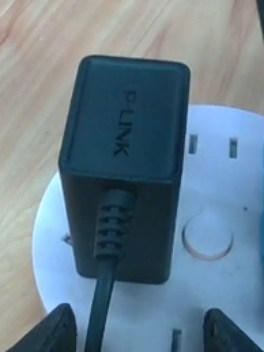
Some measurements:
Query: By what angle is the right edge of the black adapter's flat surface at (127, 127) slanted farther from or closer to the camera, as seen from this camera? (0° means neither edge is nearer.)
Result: Closer by 3 degrees.
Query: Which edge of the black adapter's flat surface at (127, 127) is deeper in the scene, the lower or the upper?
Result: Upper.
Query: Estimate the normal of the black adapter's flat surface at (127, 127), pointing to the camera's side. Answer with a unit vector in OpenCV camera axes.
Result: (-0.03, -0.55, -0.84)
